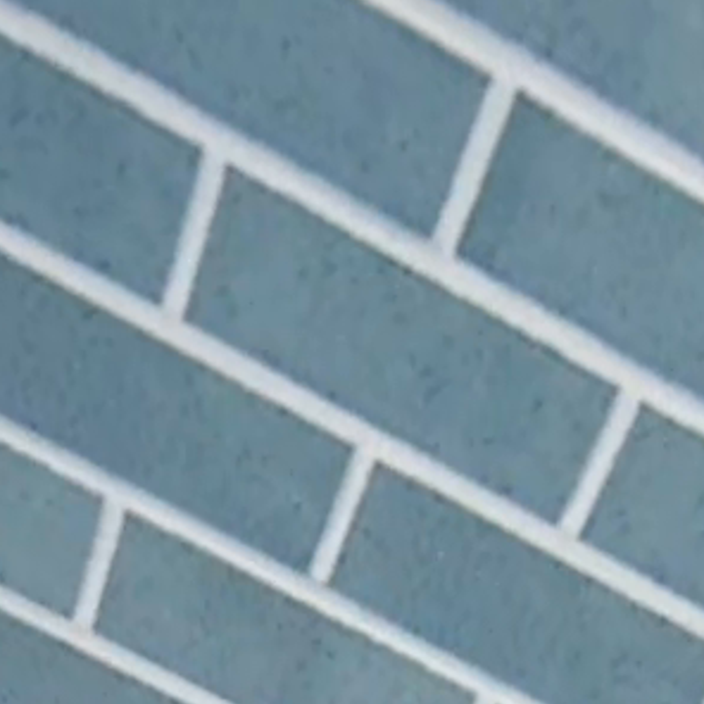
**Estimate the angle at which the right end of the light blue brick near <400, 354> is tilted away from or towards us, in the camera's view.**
away by 1°

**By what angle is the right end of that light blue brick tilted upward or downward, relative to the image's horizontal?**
down by 30°

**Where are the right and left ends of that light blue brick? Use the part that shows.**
<585, 462> and <206, 241>

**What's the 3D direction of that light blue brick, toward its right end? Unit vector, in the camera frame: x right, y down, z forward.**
x=0.91, y=0.42, z=-0.01

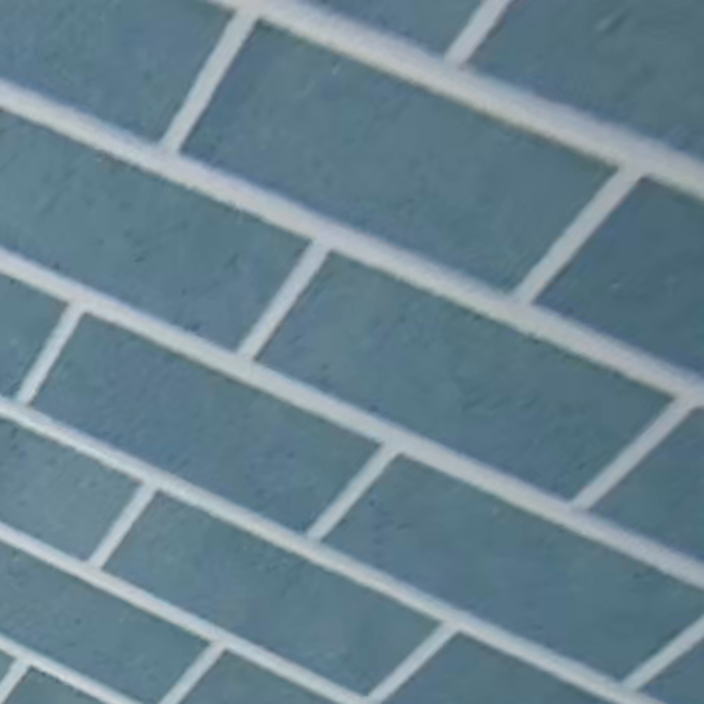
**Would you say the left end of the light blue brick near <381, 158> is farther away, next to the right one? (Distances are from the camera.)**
no

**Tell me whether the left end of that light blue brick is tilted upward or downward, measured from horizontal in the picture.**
up

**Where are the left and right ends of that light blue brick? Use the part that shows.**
<219, 85> and <557, 237>

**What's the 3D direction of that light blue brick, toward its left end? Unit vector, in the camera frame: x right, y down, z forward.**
x=-0.82, y=-0.52, z=-0.24

